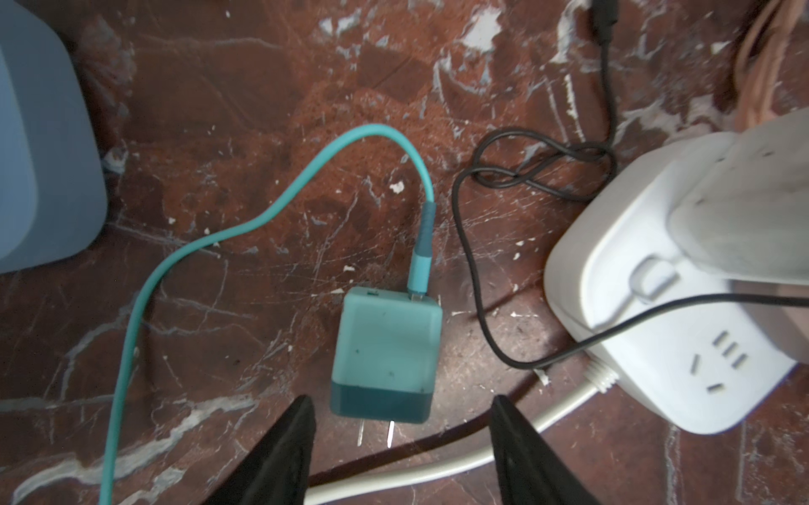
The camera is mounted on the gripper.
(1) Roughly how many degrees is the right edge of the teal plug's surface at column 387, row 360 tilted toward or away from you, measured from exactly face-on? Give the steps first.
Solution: Normal (right, down, forward): [0.08, 0.00, -1.00]
Result: 1° away from me
